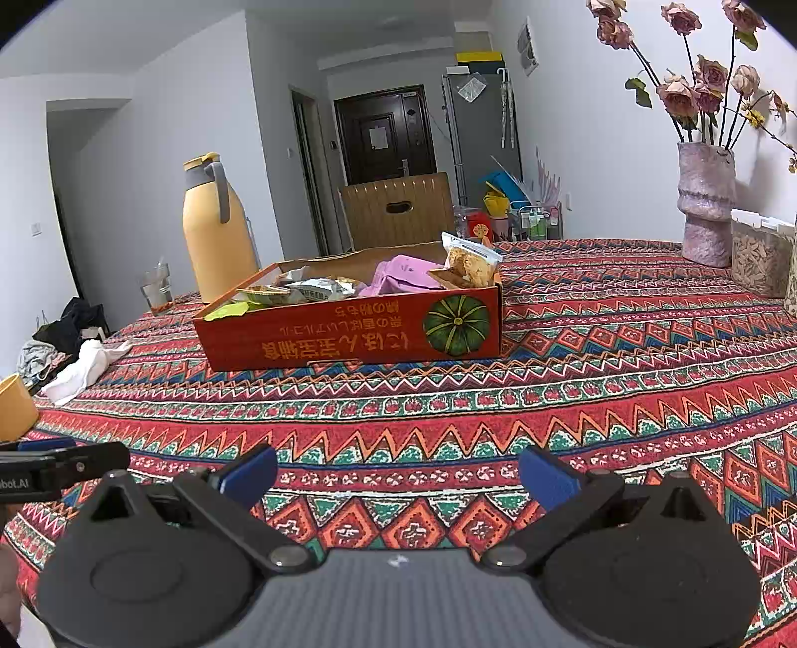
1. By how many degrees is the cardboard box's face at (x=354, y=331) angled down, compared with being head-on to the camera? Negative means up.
31
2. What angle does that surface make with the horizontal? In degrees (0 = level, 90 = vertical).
85 degrees
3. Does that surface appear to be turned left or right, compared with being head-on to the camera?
Left
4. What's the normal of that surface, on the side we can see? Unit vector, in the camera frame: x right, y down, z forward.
(-0.14, 0.48, -0.87)
